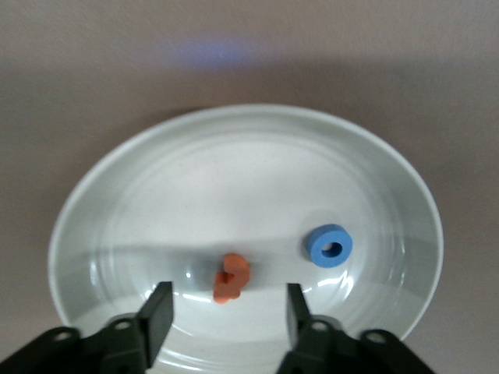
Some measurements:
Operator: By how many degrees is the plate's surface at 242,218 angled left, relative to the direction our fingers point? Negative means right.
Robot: -3
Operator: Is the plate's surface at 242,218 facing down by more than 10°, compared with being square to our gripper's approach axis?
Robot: Yes.
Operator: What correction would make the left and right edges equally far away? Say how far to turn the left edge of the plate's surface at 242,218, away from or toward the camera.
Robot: Turn it 2° away from the camera.
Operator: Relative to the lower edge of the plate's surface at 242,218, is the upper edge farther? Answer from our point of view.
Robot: No.
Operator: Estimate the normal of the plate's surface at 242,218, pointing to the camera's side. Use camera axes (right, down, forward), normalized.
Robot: [0.06, 0.44, -0.90]
